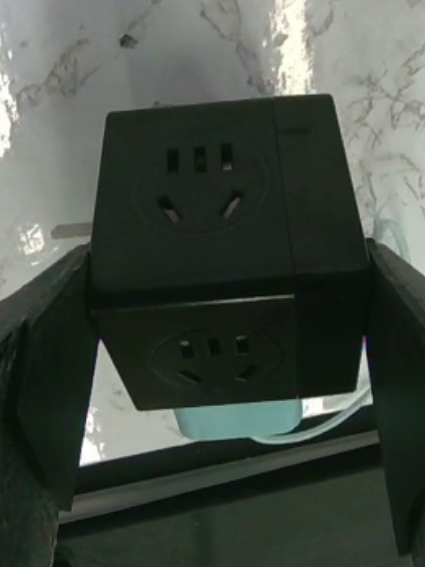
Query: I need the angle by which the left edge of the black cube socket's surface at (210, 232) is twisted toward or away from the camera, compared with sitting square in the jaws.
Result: 2° away from the camera
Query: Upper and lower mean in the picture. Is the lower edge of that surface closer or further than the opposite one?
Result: closer
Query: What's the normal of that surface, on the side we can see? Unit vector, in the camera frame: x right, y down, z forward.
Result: (-0.08, -0.53, -0.84)
